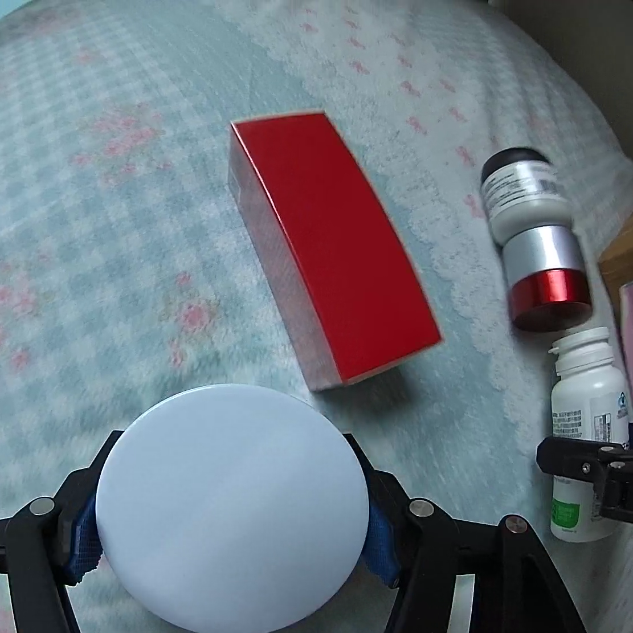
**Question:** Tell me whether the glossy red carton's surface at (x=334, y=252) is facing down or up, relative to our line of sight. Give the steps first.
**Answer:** Normal (right, down, forward): (0.26, -0.24, -0.93)
Result: up

